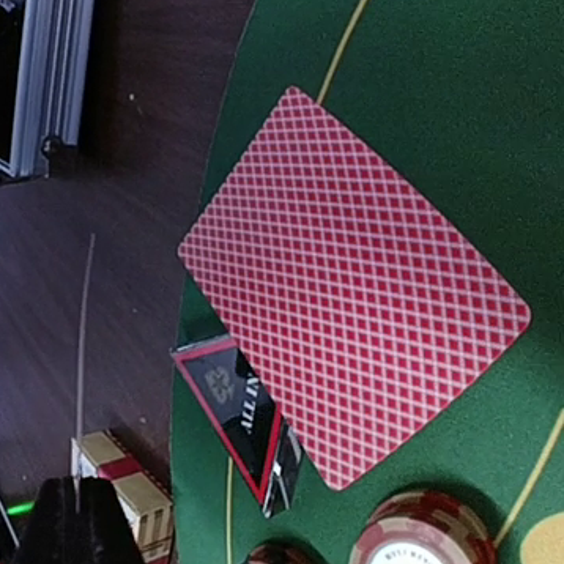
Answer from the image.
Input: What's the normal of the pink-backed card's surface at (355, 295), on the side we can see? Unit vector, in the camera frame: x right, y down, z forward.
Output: (-0.57, -0.05, -0.82)
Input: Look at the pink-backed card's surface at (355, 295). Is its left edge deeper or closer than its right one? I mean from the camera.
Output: deeper
